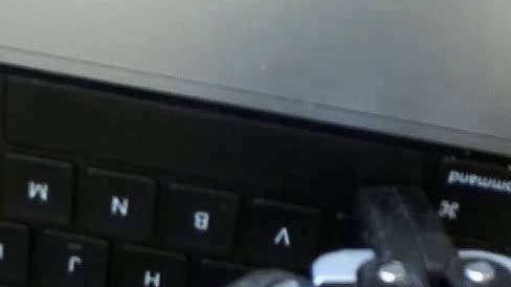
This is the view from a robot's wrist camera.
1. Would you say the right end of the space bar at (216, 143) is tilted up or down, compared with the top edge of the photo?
down
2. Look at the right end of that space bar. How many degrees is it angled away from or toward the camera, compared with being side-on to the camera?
toward by 4 degrees
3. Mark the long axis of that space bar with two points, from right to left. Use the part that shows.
(423, 179) and (4, 107)
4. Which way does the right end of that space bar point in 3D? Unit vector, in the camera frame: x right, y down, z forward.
(0.99, 0.17, -0.01)
